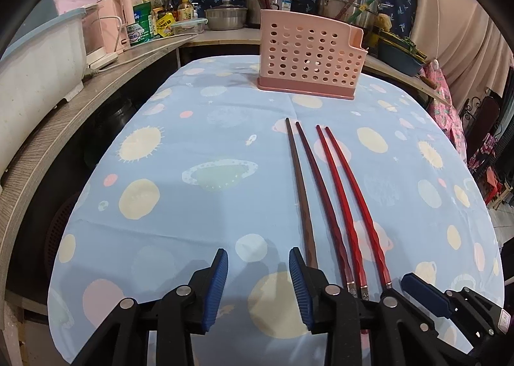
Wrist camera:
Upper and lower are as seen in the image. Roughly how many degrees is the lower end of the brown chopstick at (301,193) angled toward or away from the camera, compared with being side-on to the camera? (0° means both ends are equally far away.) Toward by 40°
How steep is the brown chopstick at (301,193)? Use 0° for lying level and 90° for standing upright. 0°
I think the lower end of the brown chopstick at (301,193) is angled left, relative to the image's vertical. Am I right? Nope
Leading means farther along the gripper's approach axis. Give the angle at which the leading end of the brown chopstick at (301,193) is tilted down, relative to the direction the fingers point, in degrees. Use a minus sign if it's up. -42
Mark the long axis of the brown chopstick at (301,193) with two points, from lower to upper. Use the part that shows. (311,269) and (287,118)
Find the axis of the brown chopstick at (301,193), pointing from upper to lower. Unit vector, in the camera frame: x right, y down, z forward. x=0.01, y=0.79, z=-0.62
